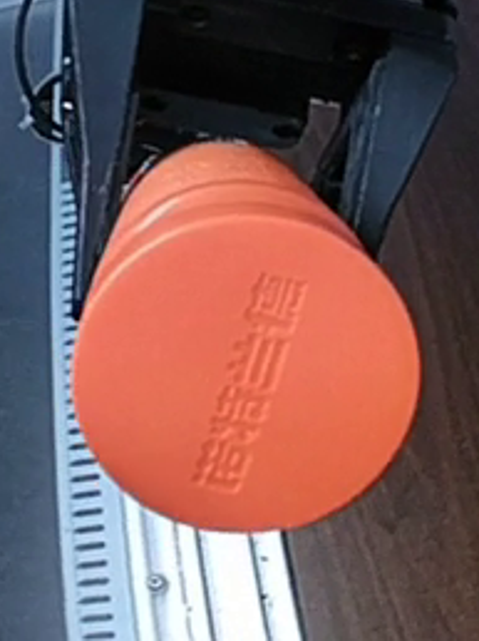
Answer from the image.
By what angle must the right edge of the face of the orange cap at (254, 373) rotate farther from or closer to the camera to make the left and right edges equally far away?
Turn it closer to the camera by 5 deg.
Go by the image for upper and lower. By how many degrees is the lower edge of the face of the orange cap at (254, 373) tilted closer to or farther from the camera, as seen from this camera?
Farther by 20 deg.
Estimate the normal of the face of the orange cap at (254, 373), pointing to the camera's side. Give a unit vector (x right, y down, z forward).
x=0.06, y=0.29, z=-0.96
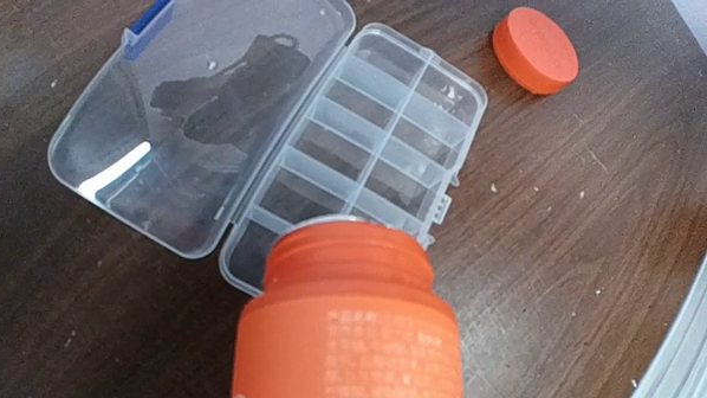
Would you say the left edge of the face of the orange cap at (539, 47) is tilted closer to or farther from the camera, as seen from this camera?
Closer.
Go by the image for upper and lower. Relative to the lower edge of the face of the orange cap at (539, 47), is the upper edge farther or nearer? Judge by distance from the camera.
Farther.
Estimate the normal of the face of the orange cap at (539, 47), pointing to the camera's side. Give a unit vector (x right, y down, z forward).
x=0.24, y=-0.26, z=-0.93
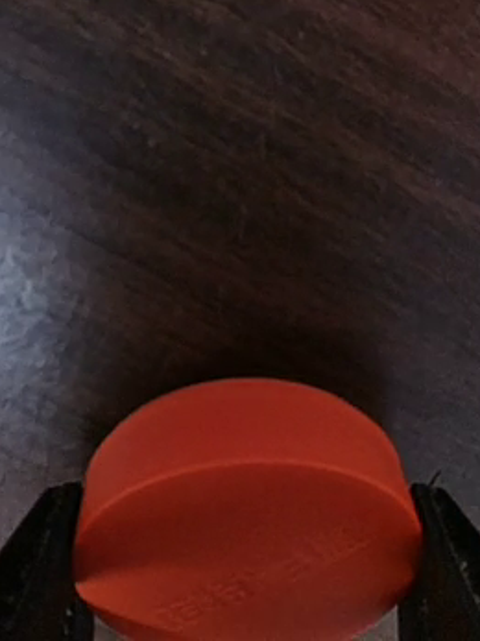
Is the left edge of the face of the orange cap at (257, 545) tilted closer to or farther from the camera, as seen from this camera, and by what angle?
Closer by 8 deg.
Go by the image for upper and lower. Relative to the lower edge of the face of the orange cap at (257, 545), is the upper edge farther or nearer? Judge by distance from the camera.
Nearer.
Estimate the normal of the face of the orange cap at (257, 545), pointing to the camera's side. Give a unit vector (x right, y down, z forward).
x=0.08, y=0.42, z=-0.91
